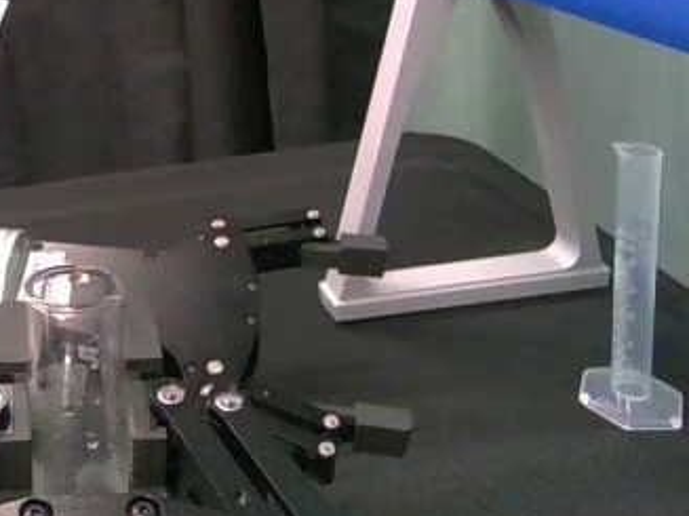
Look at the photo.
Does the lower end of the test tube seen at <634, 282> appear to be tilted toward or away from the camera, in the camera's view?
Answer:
Away.
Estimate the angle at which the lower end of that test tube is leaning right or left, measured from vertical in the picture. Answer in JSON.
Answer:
{"direction": "left", "degrees": 3}
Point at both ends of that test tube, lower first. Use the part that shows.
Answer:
<626, 429> and <642, 143>
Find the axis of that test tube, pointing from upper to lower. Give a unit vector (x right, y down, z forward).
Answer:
(0.00, 0.84, 0.53)
